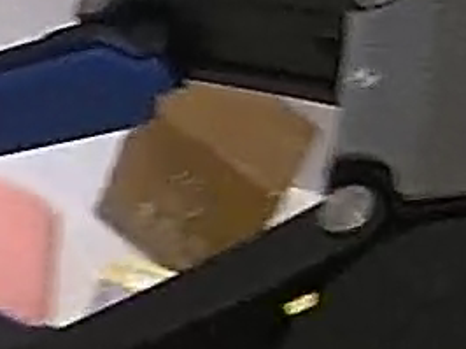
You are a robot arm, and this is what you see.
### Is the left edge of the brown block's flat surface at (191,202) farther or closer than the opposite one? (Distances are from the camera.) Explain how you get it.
Normal (right, down, forward): x=-0.31, y=0.57, z=-0.76
Result: Farther.

